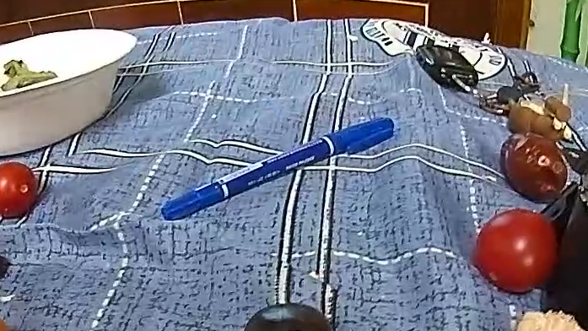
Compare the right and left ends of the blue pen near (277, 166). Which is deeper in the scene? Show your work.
Ends: left (162, 215); right (394, 124)
Axis, right to left (right, down, forward): [-0.79, 0.33, -0.51]
Result: right
